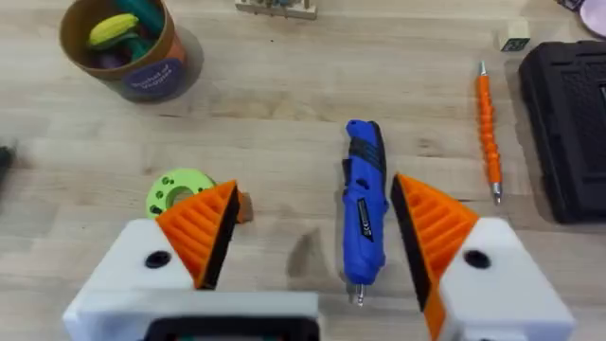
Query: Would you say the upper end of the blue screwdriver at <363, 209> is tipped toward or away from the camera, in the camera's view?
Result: Away
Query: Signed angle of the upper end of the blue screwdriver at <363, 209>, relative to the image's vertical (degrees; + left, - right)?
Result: -1
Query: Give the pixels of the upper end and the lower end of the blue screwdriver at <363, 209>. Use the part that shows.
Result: <365, 119> and <361, 305>
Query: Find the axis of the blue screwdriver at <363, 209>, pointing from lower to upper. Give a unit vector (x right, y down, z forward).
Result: (0.08, -0.94, 0.34)
